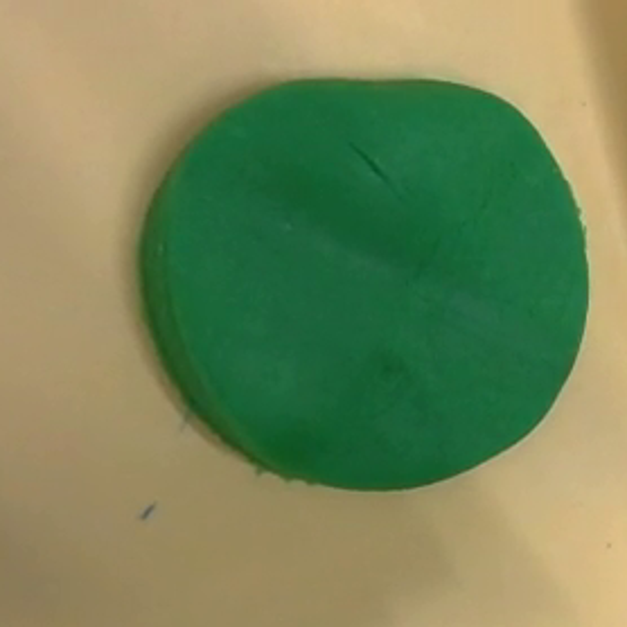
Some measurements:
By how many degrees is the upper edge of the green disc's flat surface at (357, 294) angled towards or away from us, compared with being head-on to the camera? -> Towards us by 6 degrees.
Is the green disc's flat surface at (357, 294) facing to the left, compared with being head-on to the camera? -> Nope.
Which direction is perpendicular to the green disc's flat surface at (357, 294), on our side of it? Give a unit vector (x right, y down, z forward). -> x=0.35, y=0.10, z=-0.93
